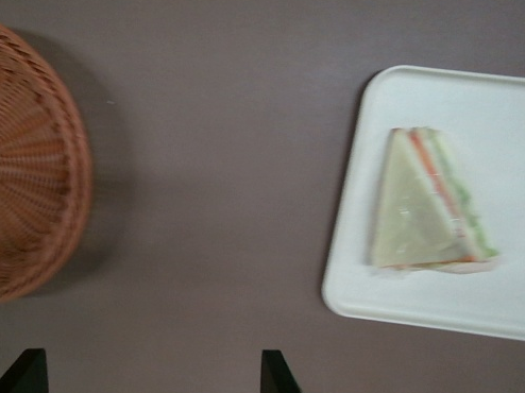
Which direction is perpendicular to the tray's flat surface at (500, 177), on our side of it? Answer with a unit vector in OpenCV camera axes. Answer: [0.11, 0.18, -0.98]
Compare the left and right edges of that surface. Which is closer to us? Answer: Left.
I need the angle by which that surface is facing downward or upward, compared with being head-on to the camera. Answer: Down by 10 deg.
